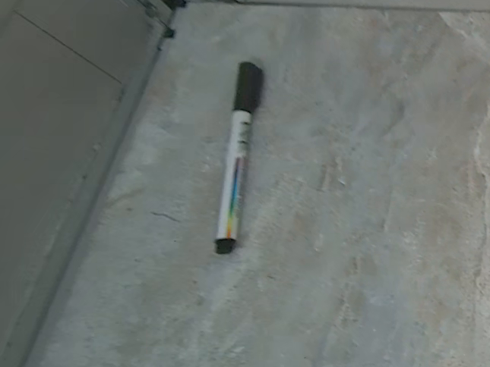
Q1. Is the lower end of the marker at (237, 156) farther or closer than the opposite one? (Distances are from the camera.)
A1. closer

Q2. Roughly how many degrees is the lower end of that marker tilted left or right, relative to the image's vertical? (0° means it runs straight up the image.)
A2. 9 degrees left

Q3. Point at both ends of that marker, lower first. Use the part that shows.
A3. (222, 254) and (251, 62)

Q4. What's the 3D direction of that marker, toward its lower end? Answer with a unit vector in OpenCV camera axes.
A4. [-0.09, 0.92, -0.39]

